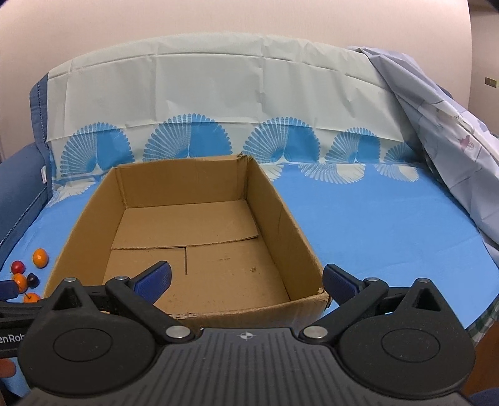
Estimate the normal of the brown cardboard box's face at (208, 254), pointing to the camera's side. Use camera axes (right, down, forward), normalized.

(0.02, -0.85, -0.53)

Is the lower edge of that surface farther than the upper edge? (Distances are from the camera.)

No.

